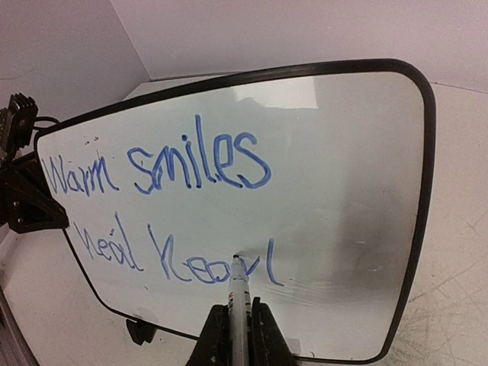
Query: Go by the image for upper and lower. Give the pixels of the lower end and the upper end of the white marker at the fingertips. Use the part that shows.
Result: [241, 365] and [238, 254]
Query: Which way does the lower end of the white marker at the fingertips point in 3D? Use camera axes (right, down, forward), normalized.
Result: [0.03, 0.06, -1.00]
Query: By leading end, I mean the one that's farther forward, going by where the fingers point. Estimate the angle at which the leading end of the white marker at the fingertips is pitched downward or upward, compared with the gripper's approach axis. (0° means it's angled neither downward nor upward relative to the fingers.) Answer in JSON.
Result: {"direction": "down", "degrees": 22}
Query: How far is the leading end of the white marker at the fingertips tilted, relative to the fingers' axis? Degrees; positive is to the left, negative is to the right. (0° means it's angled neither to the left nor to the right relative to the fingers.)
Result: 1
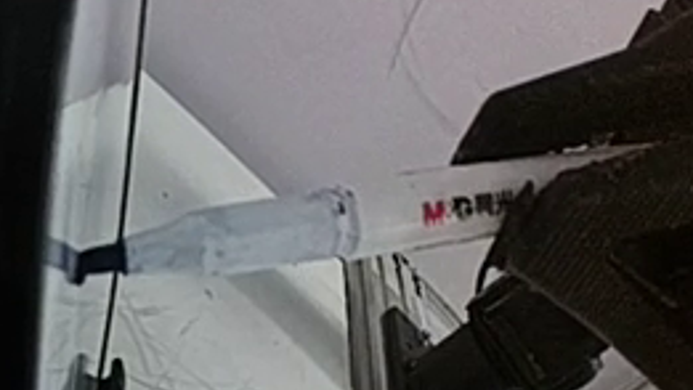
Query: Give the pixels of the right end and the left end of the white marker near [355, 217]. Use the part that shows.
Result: [638, 161] and [72, 273]
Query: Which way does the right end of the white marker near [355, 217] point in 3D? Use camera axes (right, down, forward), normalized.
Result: [0.92, -0.18, 0.34]
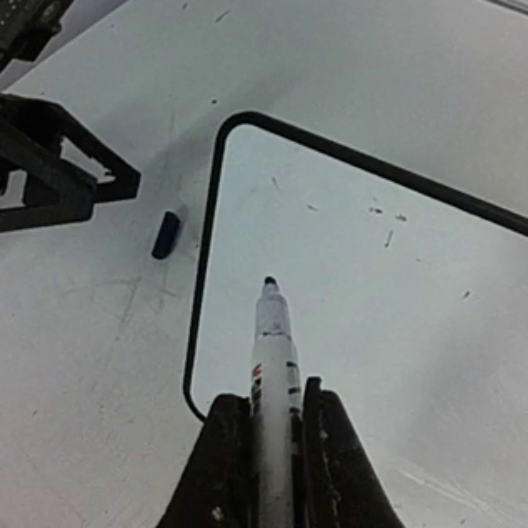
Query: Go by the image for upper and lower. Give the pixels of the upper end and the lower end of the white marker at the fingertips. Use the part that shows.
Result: [274, 277] and [276, 527]
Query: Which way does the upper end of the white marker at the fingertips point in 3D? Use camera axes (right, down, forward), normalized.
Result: [0.01, -0.42, 0.91]
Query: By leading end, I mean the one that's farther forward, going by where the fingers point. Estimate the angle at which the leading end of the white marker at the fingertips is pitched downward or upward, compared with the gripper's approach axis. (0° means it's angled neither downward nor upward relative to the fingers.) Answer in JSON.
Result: {"direction": "down", "degrees": 15}
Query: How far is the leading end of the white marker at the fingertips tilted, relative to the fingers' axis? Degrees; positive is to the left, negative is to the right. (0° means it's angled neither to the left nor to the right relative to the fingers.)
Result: 0
